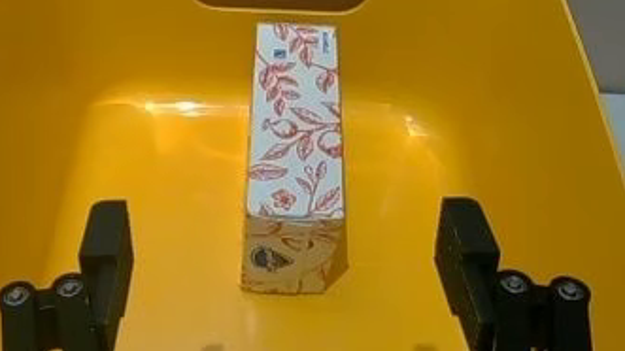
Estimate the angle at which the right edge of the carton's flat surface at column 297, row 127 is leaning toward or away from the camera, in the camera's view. Away by 4 degrees
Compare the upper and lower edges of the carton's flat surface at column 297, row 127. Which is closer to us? Lower
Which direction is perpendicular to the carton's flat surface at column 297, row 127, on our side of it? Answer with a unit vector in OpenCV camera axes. (0.07, -0.55, -0.83)
